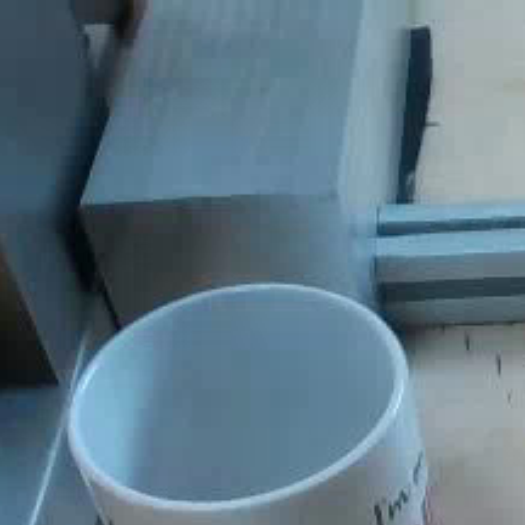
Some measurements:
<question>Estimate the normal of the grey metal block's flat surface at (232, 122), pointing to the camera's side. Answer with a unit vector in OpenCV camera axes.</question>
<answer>(-0.17, -0.81, -0.57)</answer>
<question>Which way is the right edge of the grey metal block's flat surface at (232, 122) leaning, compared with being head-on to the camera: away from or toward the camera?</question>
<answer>toward the camera</answer>
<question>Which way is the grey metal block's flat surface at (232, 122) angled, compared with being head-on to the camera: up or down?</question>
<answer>up</answer>
